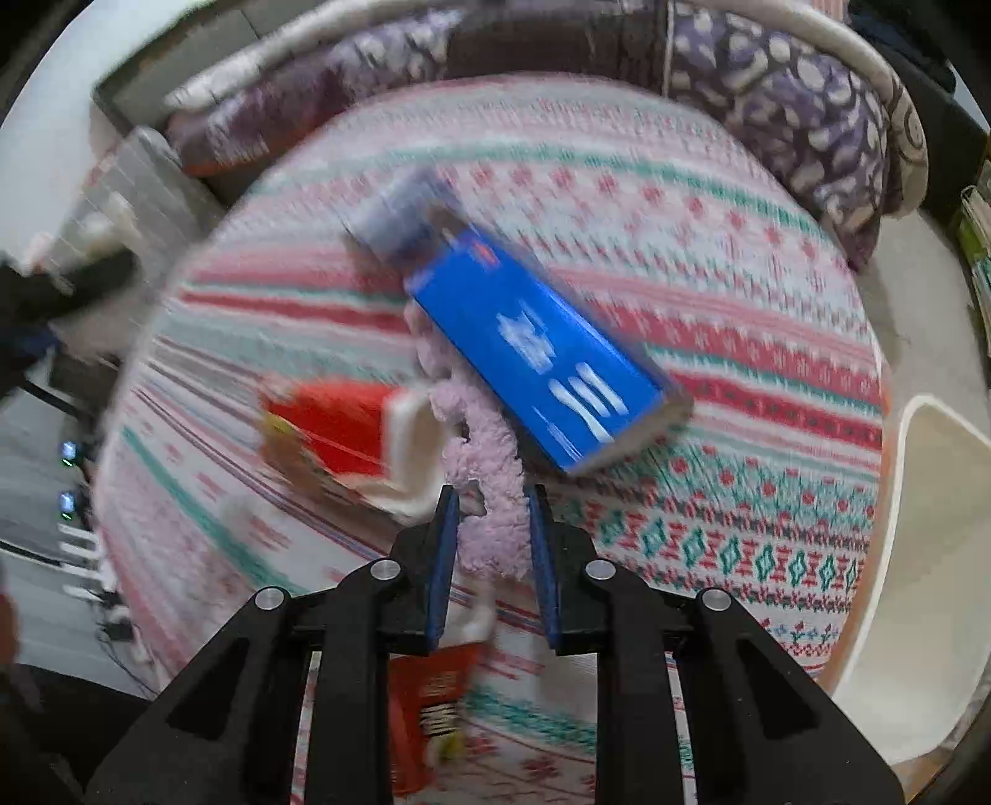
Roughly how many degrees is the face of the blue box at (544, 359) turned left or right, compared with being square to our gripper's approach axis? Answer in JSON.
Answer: {"direction": "left", "degrees": 20}
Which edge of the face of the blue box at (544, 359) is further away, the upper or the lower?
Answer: upper
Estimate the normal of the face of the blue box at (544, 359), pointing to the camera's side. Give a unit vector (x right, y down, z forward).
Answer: [-0.29, -0.26, -0.92]
